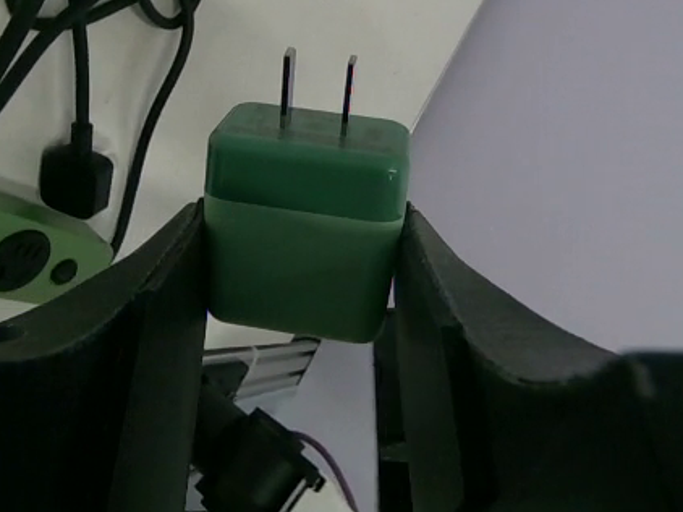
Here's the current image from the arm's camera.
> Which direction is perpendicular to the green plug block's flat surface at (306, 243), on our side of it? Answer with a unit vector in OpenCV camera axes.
(-0.08, 0.50, -0.86)
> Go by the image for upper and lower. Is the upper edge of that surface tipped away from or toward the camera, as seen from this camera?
Toward.
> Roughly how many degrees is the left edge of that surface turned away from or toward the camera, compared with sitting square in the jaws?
5 deg away.
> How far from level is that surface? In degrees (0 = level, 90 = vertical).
61 deg.
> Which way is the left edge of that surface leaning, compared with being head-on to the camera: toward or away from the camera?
Away.
